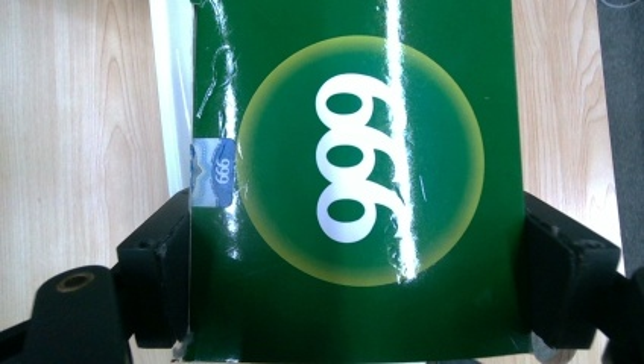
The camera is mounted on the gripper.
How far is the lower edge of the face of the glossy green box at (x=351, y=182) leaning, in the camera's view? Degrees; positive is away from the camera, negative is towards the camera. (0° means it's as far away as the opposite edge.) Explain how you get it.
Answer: Normal (right, down, forward): x=0.02, y=-0.02, z=-1.00
Result: -1
